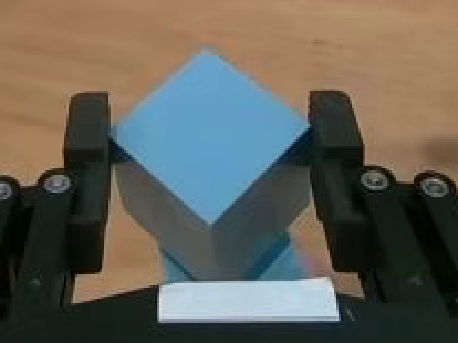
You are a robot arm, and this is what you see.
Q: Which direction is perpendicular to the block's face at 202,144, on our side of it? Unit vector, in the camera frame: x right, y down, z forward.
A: (-0.02, -0.50, -0.87)
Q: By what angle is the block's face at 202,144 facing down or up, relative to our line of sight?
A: up by 31 degrees
